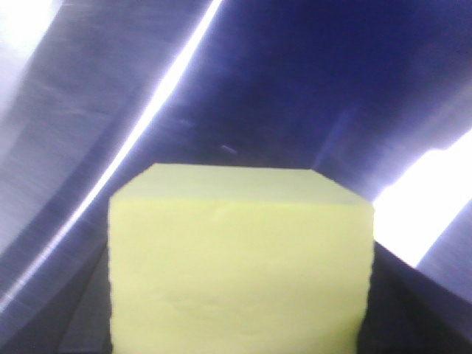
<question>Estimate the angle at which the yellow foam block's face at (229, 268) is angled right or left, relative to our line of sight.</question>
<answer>1 degree right</answer>
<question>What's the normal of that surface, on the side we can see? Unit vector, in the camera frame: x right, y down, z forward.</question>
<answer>x=0.03, y=0.05, z=-1.00</answer>
